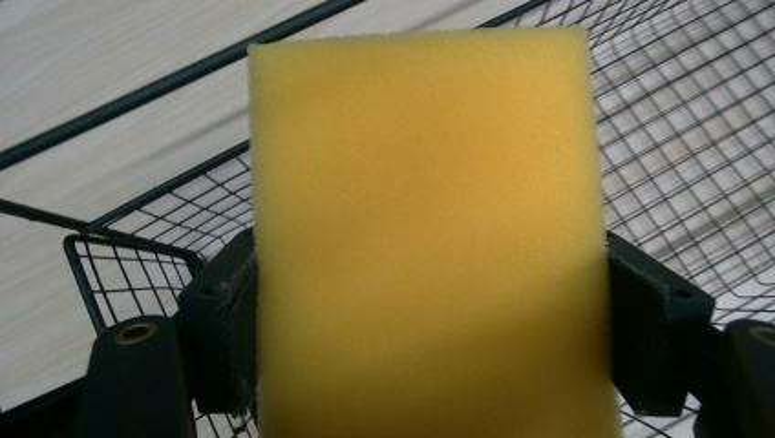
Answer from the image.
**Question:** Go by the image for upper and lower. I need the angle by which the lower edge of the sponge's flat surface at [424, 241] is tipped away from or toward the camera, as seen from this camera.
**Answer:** Away from the camera by 4 degrees.

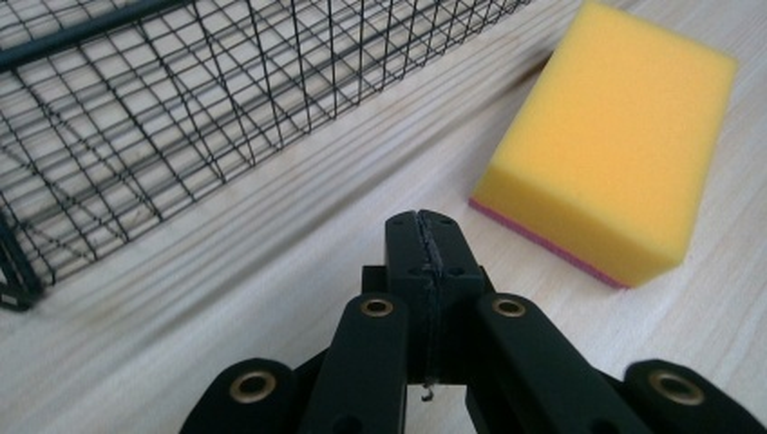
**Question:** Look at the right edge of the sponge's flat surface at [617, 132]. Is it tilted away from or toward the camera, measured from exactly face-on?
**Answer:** Away from the camera.

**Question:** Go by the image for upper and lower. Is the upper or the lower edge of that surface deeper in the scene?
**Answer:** The upper edge.

